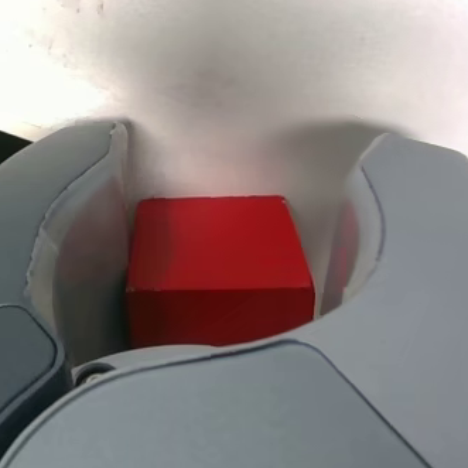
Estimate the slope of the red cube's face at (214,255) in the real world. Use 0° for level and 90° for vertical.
89°

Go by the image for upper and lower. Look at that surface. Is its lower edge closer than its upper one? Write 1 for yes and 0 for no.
1

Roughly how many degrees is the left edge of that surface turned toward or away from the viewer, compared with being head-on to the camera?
3° toward the viewer

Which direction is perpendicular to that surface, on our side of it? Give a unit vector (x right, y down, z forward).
x=0.04, y=-0.83, z=-0.55

